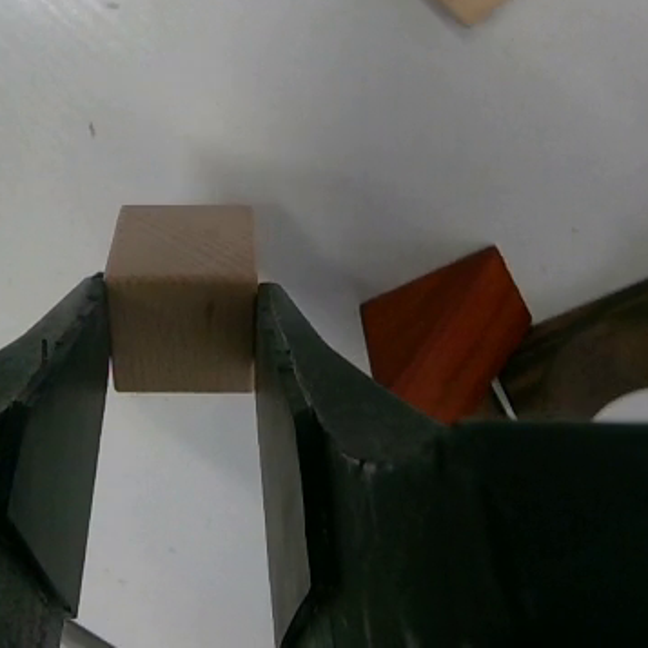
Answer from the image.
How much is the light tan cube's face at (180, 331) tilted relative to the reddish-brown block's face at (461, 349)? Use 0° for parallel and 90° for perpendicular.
42°.

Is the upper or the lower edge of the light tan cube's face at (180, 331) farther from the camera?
The lower edge.

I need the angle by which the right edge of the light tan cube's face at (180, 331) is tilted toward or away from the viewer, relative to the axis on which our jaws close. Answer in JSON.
{"direction": "none", "degrees": 0}

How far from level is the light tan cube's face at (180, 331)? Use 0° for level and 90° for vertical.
4°.

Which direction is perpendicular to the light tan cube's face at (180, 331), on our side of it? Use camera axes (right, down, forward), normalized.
(0.13, 0.57, -0.81)

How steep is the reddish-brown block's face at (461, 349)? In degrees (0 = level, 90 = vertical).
45°.

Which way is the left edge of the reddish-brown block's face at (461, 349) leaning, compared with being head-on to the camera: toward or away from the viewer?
Toward.

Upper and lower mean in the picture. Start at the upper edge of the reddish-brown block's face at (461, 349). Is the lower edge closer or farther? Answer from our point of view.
Farther.

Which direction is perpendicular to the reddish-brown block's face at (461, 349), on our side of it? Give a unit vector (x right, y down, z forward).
(0.65, 0.09, -0.75)

